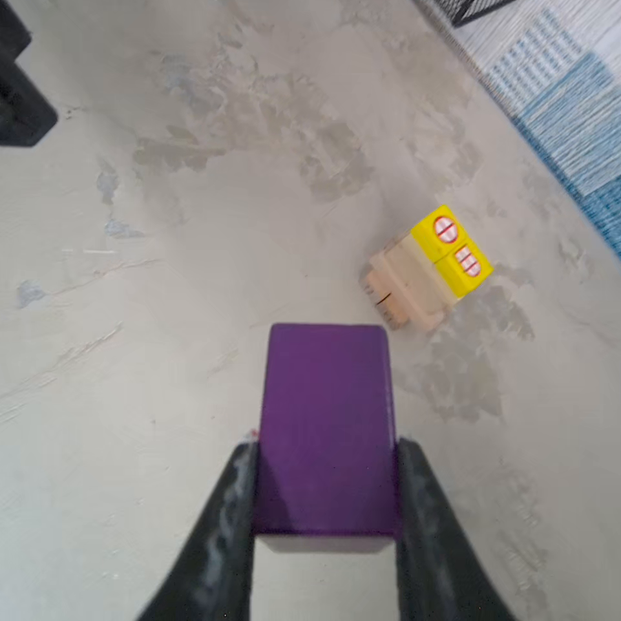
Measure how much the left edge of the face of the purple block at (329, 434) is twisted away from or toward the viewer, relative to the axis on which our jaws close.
1 deg toward the viewer

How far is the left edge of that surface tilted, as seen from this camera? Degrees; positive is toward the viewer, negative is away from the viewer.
2

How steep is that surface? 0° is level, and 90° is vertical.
21 deg

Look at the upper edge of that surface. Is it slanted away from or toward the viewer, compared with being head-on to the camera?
away from the viewer

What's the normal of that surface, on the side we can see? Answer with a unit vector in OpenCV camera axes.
x=0.00, y=-0.43, z=-0.90

